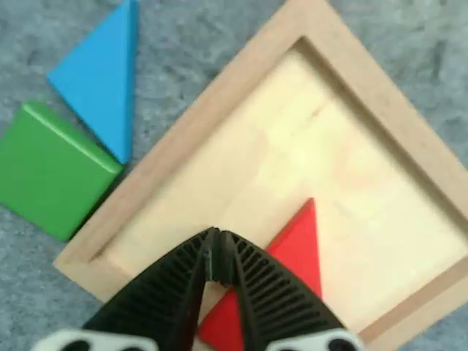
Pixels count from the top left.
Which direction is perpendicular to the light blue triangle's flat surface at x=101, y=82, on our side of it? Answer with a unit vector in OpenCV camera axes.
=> [-0.02, 0.32, -0.95]
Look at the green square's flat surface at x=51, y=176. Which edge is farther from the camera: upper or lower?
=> lower
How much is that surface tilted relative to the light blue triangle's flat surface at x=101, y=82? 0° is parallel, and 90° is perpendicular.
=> 1°
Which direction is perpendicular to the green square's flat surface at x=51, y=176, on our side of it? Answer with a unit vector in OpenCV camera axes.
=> [-0.03, 0.33, -0.94]
